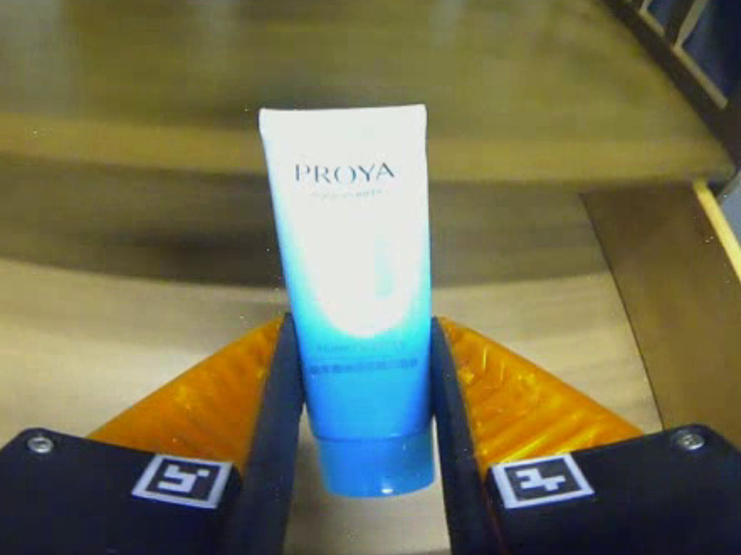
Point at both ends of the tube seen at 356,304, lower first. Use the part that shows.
377,498 and 338,104

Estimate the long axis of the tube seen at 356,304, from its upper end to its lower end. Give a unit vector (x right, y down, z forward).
x=0.07, y=0.95, z=0.31

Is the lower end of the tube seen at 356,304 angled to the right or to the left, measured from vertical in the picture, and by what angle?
To the right by 6°

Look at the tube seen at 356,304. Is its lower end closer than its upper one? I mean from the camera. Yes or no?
No

